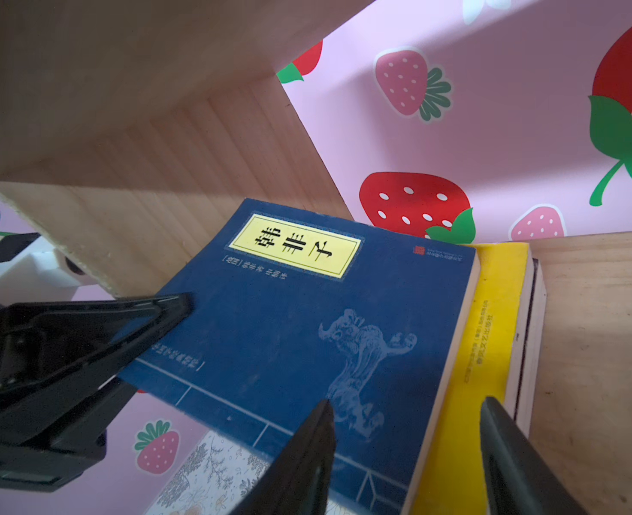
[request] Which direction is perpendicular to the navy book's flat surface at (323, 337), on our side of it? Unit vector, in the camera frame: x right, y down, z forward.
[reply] x=-0.36, y=-0.63, z=-0.69
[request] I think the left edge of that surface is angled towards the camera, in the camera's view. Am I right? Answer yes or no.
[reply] No
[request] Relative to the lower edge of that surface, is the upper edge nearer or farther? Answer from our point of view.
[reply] Farther
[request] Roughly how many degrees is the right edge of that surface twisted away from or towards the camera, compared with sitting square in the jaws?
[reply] 8° towards
